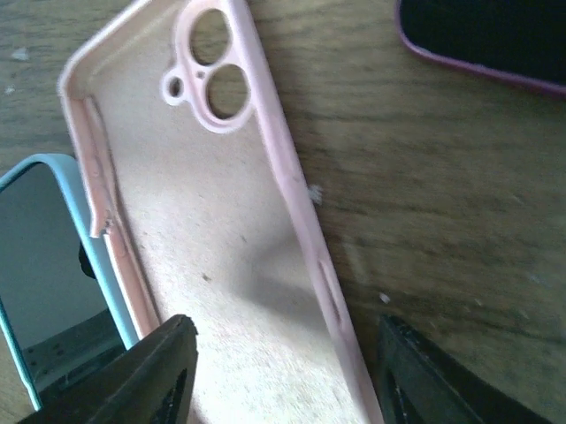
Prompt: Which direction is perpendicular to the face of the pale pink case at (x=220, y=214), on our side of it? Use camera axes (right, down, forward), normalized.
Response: (-0.40, 0.14, -0.91)

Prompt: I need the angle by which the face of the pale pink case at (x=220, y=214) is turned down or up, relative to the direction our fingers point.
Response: 16 degrees up

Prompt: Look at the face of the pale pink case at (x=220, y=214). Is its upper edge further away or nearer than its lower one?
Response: Nearer

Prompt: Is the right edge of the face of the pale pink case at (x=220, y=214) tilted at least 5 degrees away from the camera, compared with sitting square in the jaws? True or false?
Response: False

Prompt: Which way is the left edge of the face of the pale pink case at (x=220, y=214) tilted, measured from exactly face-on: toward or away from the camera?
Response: Away from the camera

